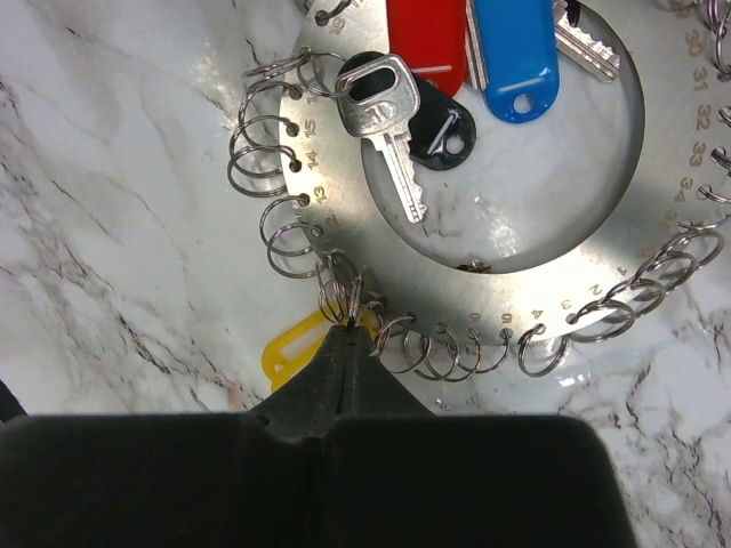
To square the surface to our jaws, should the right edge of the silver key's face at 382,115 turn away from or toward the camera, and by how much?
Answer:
turn it 1° away from the camera
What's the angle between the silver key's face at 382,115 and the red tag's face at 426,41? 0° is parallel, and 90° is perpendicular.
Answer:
14°
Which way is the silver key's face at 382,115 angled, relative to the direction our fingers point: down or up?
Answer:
up
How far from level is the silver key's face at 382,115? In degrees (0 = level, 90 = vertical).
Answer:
11°
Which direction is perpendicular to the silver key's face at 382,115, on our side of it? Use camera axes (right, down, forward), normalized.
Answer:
(-0.01, 0.45, -0.89)
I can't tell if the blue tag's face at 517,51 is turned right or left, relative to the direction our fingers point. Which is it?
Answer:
left
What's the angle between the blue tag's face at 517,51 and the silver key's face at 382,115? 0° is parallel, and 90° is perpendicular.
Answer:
17°
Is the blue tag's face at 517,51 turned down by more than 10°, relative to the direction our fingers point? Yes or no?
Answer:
no
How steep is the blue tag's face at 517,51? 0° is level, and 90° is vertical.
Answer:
8°
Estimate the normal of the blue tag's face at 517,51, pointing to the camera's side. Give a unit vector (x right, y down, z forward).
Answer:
(-0.22, 0.25, -0.94)
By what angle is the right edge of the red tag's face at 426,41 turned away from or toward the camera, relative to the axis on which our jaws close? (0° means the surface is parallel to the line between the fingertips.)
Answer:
7° toward
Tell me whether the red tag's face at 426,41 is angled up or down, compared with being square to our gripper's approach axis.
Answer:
up
